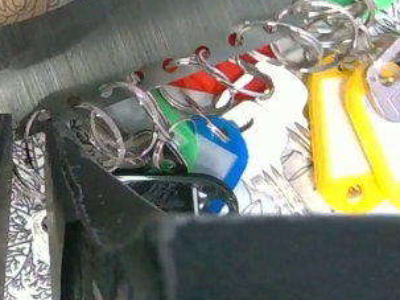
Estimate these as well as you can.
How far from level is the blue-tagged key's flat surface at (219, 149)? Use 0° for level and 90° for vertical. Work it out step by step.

Normal (right, down, forward): x=0.29, y=0.06, z=-0.96
Up: x=0.23, y=0.21, z=-0.95
Result: 9 degrees

